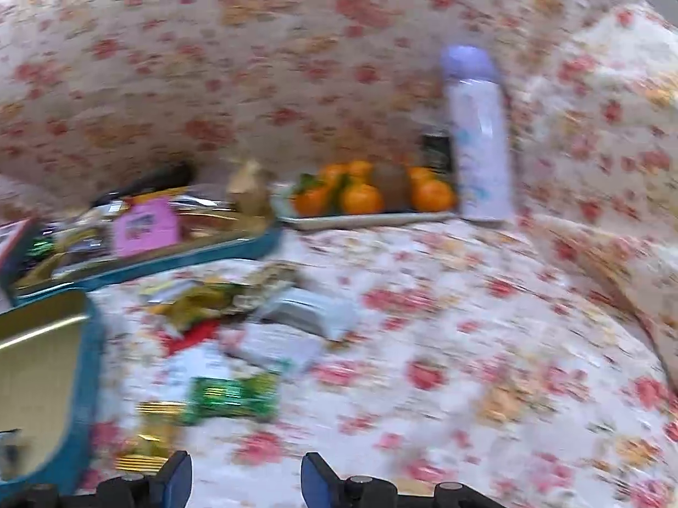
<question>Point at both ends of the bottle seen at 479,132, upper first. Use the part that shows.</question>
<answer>466,45 and 484,221</answer>
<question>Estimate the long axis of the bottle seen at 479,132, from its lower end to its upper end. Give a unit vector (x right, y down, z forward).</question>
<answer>x=-0.04, y=-0.99, z=-0.15</answer>
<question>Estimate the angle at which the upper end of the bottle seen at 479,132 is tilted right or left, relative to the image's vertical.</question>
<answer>6° left</answer>
